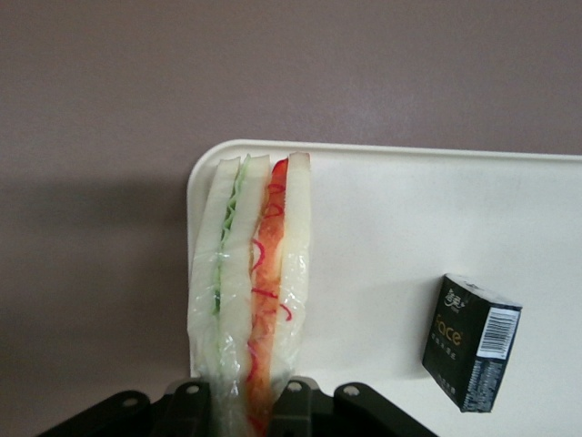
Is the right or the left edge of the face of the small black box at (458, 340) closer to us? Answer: right
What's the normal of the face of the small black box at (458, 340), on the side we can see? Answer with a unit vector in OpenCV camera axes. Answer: (-0.96, -0.16, -0.22)
